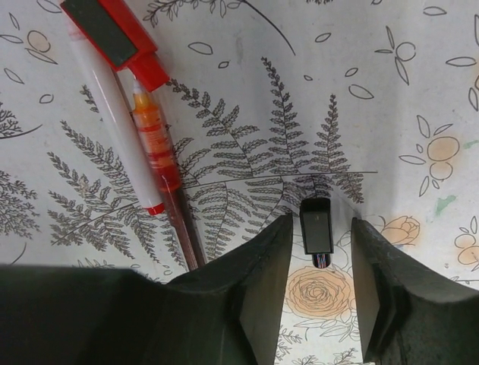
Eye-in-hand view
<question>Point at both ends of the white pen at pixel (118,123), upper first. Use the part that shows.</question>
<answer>(70,12) and (157,214)</answer>
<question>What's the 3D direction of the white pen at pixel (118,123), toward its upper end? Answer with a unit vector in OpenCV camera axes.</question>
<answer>(-0.23, -0.88, -0.42)</answer>
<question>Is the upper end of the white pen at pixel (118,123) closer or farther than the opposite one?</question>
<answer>closer</answer>
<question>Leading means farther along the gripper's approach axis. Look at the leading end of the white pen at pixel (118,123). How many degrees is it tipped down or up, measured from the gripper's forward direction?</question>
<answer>68° up</answer>
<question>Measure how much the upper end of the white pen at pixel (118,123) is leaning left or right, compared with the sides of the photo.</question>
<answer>23° left</answer>
